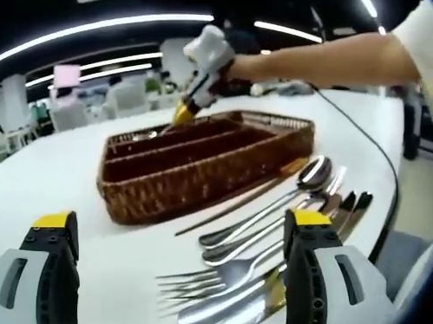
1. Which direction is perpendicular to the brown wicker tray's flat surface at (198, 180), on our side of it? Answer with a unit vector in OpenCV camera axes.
x=0.48, y=0.28, z=-0.83
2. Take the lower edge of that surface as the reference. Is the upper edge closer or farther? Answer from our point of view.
Closer
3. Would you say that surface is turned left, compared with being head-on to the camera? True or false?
False
